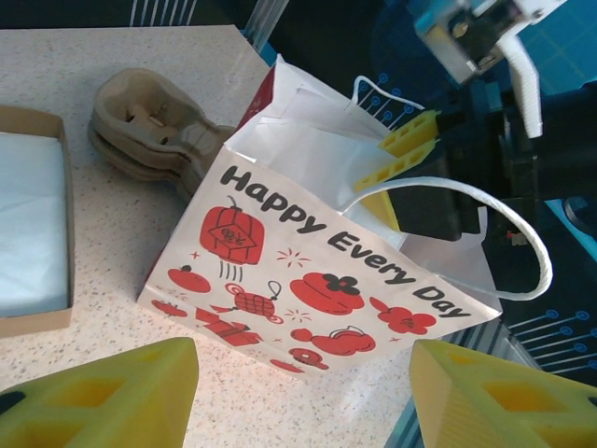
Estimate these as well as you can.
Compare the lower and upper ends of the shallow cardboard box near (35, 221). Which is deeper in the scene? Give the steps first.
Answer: Ends: lower (36, 332); upper (35, 109)
Axis, upper to lower (right, down, forward): [0.29, 0.87, -0.39]
Result: Upper
